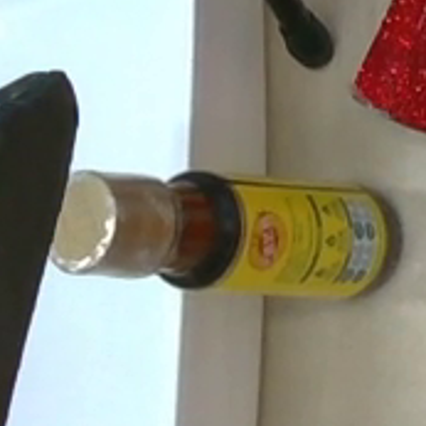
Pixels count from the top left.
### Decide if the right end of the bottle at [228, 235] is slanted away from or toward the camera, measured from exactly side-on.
Away

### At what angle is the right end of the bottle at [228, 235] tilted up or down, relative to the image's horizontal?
5 degrees down

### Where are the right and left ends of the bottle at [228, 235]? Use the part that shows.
[395, 249] and [56, 219]

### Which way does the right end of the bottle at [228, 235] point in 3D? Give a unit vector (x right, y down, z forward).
(0.67, 0.08, 0.74)

